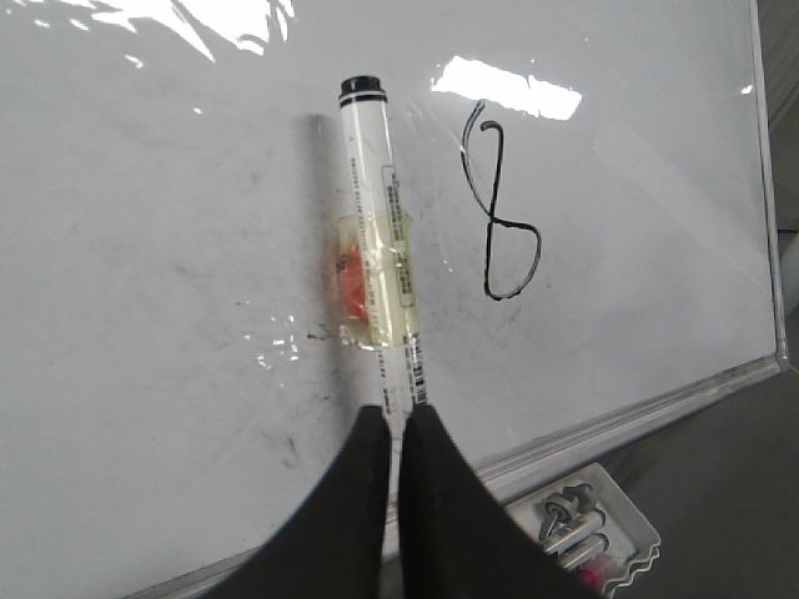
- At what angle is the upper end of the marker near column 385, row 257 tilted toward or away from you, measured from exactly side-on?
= toward me by 2°
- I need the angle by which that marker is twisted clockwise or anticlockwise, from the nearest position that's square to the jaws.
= anticlockwise by 11°
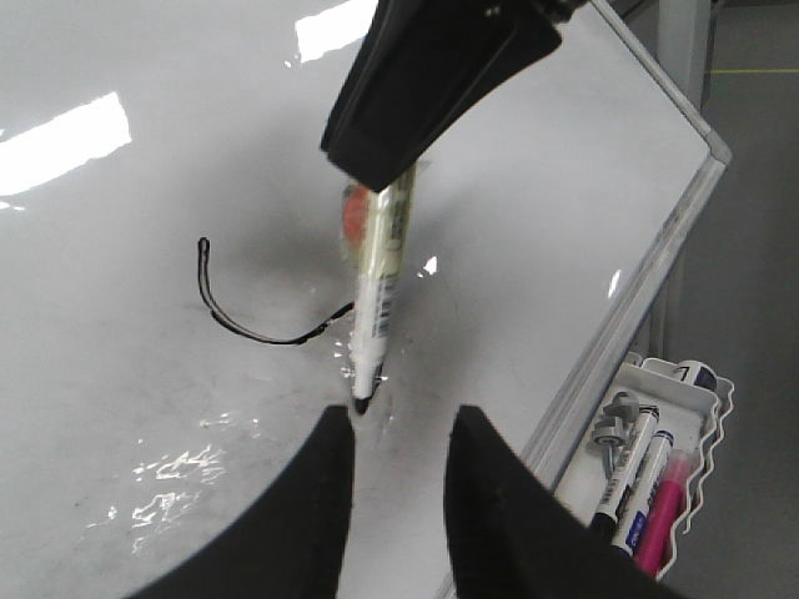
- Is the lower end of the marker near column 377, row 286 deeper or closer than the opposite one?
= deeper
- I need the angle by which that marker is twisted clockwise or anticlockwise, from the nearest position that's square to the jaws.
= clockwise by 7°
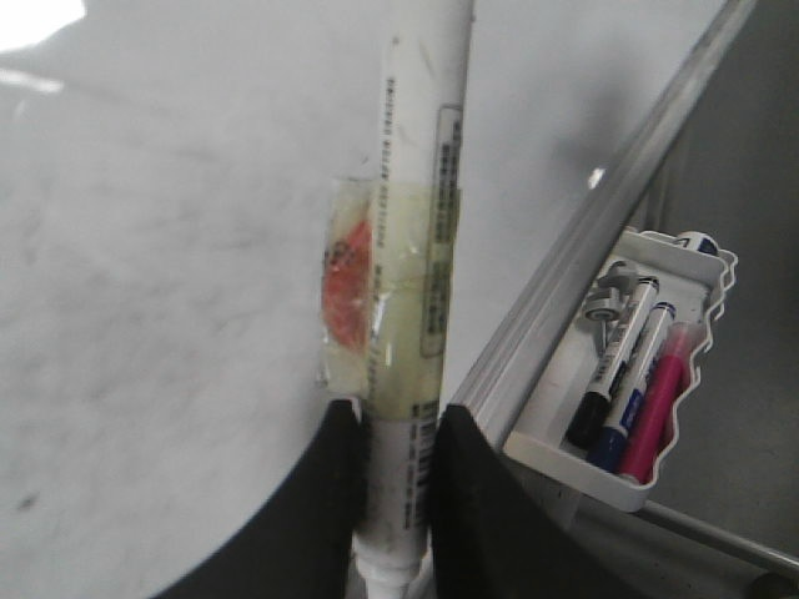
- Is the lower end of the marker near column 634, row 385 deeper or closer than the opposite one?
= closer
